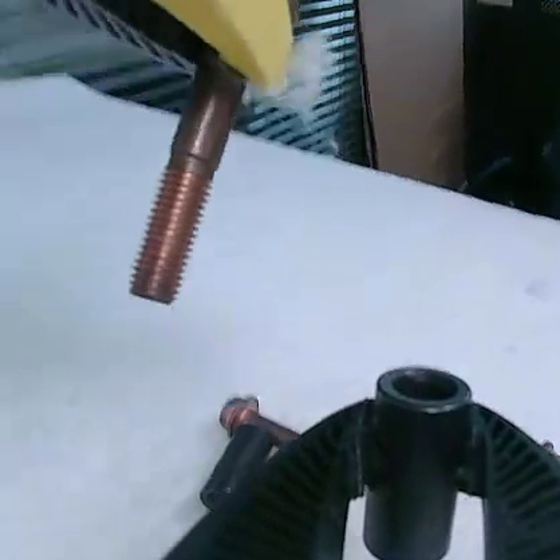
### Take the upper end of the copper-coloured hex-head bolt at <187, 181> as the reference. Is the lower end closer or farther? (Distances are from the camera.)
Closer.

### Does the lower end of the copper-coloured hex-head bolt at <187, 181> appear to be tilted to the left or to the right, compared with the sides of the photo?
Left.

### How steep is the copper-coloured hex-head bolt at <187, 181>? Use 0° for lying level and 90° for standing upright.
46°.

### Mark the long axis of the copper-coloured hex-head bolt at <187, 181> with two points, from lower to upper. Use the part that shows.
<149, 299> and <225, 58>

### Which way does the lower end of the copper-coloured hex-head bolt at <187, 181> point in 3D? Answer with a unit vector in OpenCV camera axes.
[-0.27, 0.95, -0.13]

